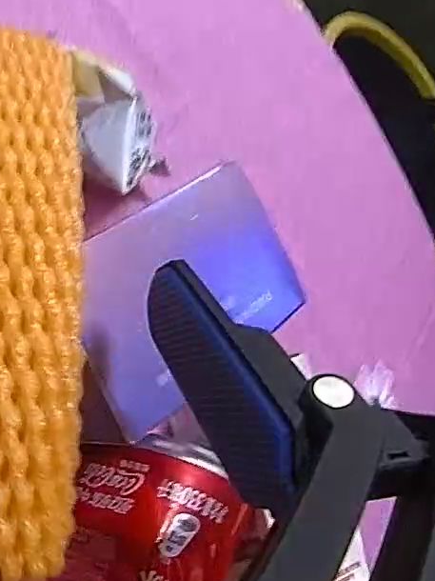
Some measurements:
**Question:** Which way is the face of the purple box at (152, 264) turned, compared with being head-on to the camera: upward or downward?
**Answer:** up

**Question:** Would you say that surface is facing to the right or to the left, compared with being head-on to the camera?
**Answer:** right

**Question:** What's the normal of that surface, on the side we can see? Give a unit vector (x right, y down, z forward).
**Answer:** x=0.61, y=-0.18, z=-0.77

